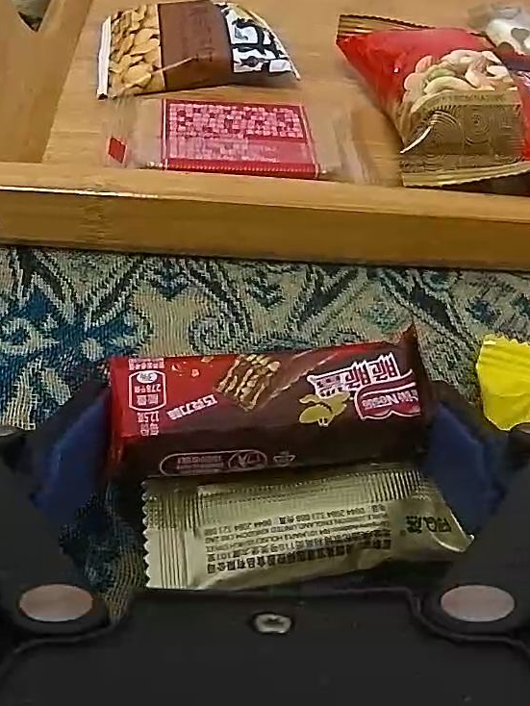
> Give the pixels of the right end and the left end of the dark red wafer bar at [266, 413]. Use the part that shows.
[432, 393] and [98, 427]
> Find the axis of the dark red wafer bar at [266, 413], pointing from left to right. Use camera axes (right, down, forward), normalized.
x=0.99, y=-0.09, z=0.13
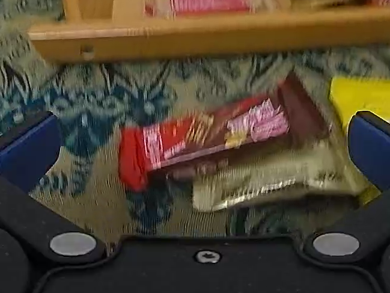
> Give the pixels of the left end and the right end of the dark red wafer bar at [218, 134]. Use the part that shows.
[117, 166] and [318, 97]
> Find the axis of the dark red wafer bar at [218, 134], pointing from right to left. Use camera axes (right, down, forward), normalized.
x=-0.95, y=0.32, z=0.03
